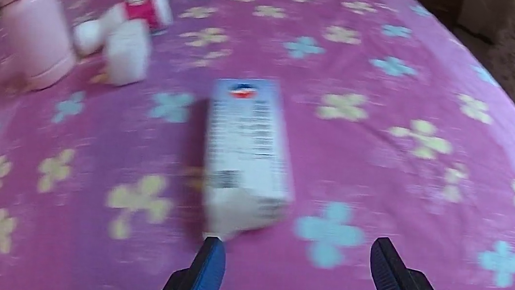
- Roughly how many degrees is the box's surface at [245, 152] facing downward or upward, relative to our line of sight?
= 39° upward
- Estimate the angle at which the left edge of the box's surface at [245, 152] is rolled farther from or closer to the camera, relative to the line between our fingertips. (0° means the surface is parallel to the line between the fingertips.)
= 5° closer to the camera
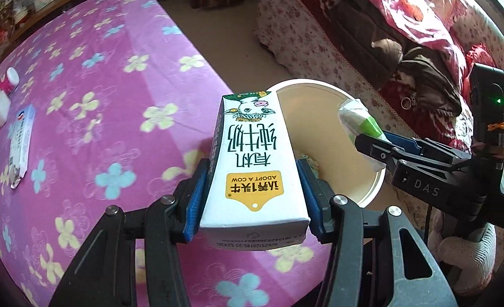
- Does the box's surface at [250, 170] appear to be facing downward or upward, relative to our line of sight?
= upward
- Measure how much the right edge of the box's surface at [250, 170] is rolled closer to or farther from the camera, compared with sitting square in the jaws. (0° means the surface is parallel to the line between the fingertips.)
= 6° closer to the camera
